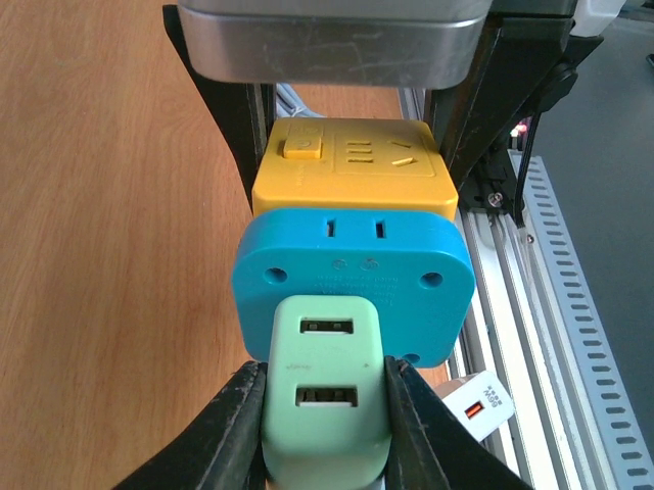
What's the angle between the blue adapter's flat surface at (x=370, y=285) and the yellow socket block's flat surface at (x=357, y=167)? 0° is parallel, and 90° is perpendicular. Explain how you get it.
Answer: Normal (right, down, forward): x=-0.03, y=0.60, z=-0.80
Other normal: x=0.03, y=-0.72, z=-0.69
Result: 83 degrees
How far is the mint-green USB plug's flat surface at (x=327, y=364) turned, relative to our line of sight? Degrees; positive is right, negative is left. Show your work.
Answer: Normal (right, down, forward): x=0.03, y=-0.74, z=-0.67
Result: 2
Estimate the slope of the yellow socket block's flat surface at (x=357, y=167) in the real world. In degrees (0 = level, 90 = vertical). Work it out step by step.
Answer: Normal (right, down, forward): x=0.03, y=-0.72, z=-0.69
Up: x=0.23, y=-0.43, z=-0.87
Result: 23 degrees
